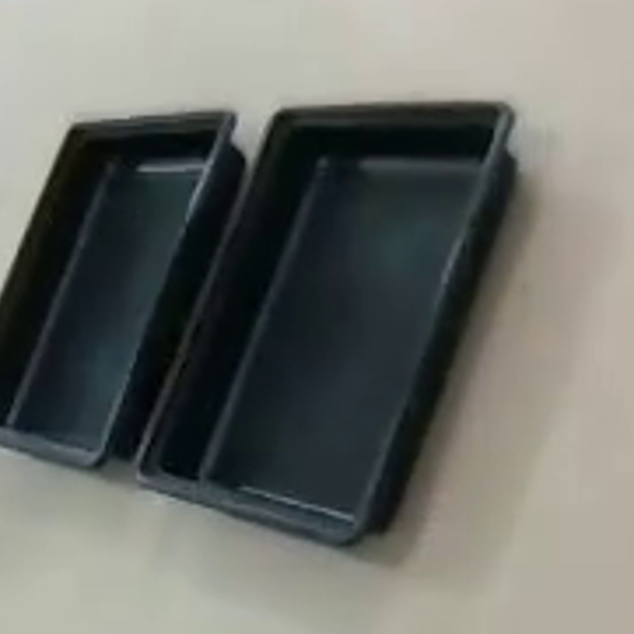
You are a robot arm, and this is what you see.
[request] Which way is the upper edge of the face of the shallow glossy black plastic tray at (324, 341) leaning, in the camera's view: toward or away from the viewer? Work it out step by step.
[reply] Normal (right, down, forward): (-0.61, -0.42, -0.68)
Result: away from the viewer
